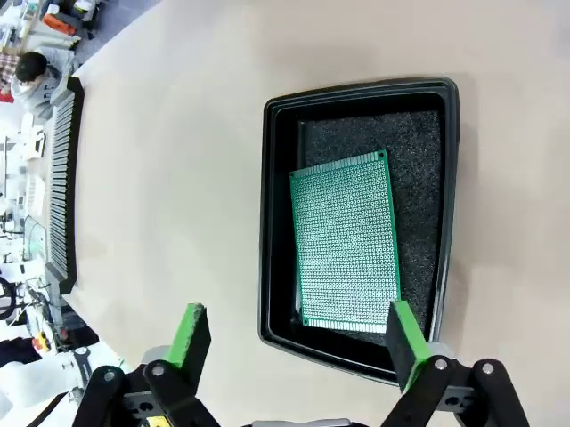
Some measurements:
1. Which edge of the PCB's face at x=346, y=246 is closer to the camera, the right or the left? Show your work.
Normal (right, down, forward): (-0.59, 0.03, -0.80)
Result: Right
